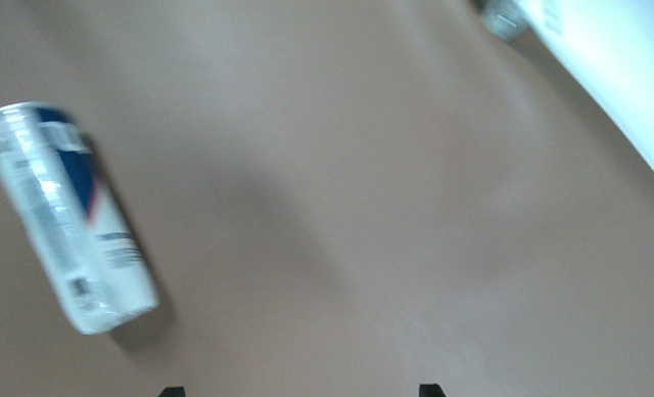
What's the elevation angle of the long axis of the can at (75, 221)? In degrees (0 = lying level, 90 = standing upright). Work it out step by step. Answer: Ends: upper (23, 102); lower (120, 325)
Axis, lower to upper (right, down, forward): (-0.42, -0.89, 0.16)
Up: (-0.04, -0.17, -0.99)
Result: 1 degree
